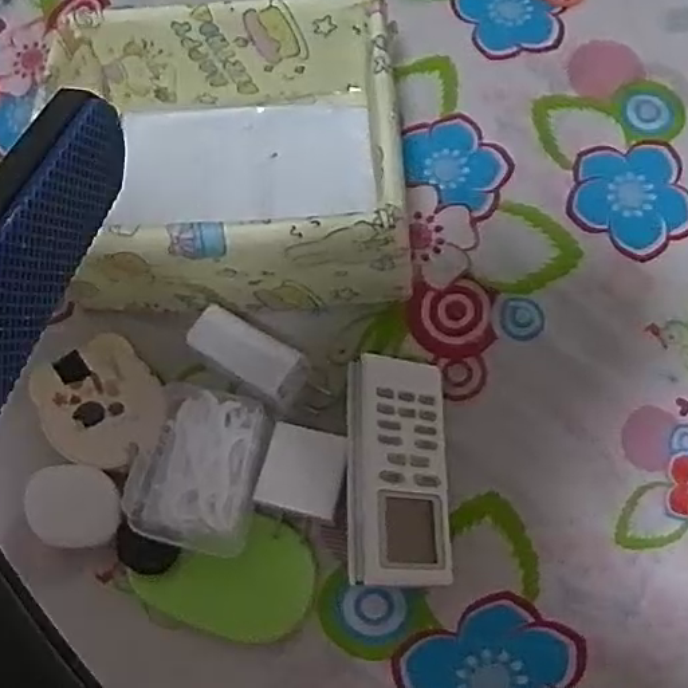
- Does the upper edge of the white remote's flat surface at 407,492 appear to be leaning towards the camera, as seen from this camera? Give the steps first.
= Normal (right, down, forward): x=0.48, y=-0.31, z=-0.82
Result: no
